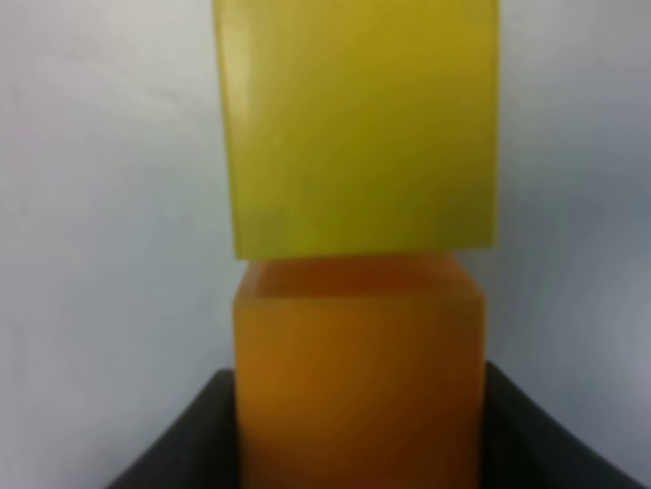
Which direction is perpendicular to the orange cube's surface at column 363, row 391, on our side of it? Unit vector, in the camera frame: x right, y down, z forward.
(0.04, 0.21, -0.98)
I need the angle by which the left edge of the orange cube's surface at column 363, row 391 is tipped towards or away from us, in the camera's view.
Towards by 6 degrees.
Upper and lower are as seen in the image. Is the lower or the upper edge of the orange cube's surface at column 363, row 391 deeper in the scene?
Lower.
